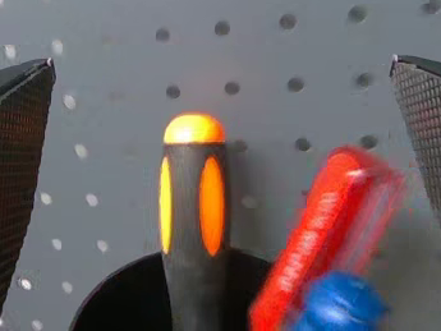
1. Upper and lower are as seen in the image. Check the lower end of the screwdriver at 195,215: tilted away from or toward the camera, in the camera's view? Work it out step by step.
Ends: lower 195,330; upper 194,114
Axis, upper to lower (right, down, forward): [0.00, 1.00, 0.08]
Result: away from the camera
